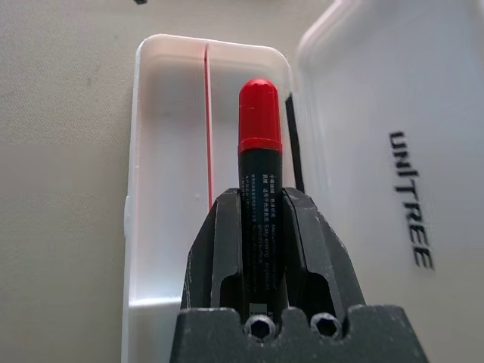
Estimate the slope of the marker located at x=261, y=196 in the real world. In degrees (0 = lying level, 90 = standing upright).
2 degrees
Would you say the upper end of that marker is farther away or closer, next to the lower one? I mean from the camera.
farther away
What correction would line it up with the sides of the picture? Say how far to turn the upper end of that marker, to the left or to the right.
turn it right by 1 degree
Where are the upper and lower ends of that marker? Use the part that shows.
x=260, y=78 and x=262, y=319
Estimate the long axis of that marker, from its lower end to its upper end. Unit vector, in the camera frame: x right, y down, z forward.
[0.01, -0.97, 0.26]
